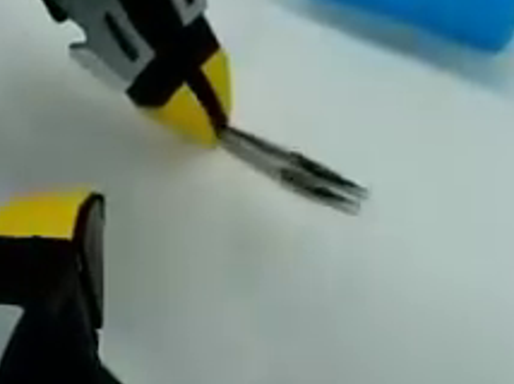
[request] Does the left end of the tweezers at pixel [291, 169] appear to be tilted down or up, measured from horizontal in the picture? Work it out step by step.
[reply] Ends: left [221, 133]; right [363, 202]
Result: up
